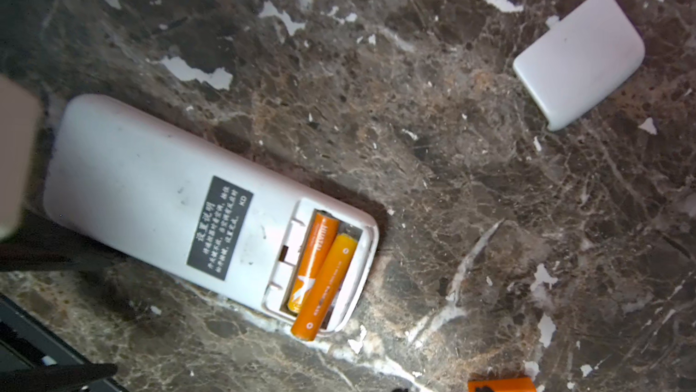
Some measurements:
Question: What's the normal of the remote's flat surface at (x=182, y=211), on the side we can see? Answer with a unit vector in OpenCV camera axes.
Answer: x=-0.28, y=0.04, z=-0.96

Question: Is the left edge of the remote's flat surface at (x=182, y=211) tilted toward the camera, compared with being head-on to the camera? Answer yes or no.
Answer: no

